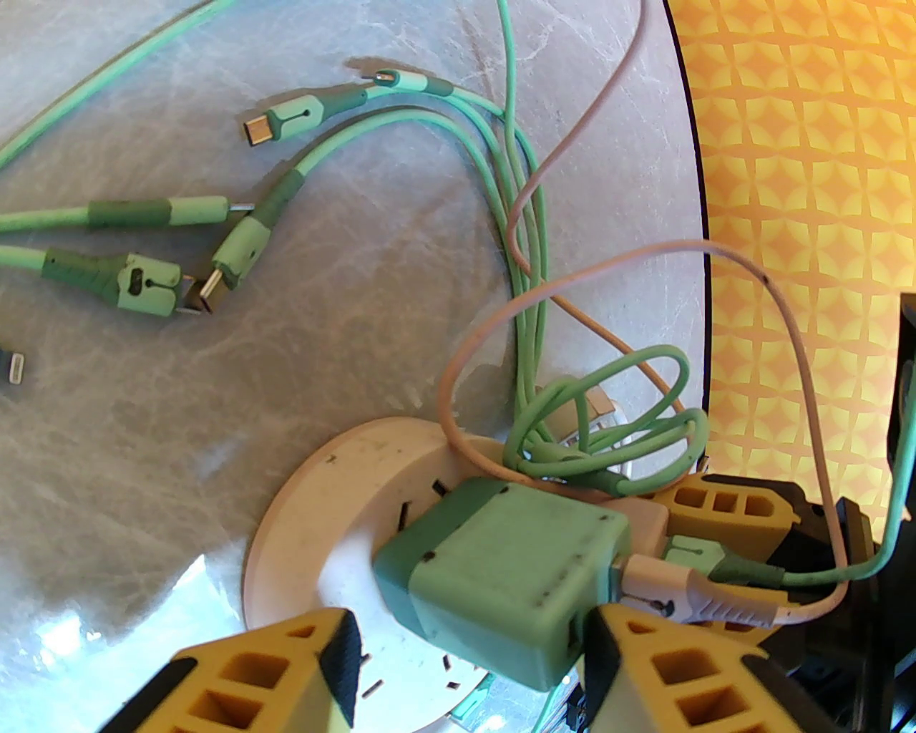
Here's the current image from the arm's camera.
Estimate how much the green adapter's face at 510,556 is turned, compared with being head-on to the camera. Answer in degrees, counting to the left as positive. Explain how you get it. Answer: Normal (right, down, forward): x=-0.15, y=-0.92, z=-0.37
Result: 7
